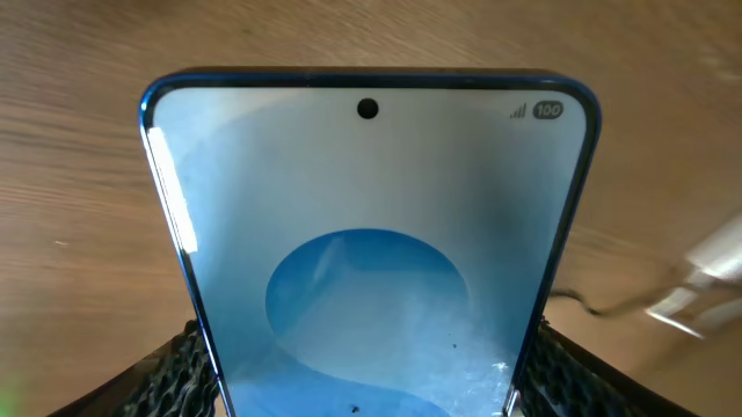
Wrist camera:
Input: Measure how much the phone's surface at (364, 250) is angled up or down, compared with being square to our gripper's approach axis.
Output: 2° down
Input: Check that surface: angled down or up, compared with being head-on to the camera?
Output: Down
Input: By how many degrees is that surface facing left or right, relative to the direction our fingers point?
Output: 0°
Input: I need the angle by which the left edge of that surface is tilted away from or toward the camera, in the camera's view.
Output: 2° away from the camera
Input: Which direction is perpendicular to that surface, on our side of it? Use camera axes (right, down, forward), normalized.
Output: [-0.01, 0.46, -0.89]
